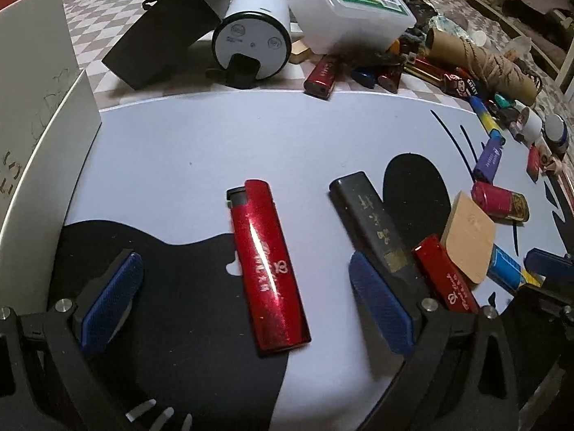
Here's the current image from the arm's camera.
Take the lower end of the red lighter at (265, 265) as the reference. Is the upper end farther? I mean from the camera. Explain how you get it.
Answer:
Ends: upper (247, 180); lower (284, 350)
Axis, lower to upper (right, down, forward): x=-0.26, y=-0.88, z=0.40
Result: yes
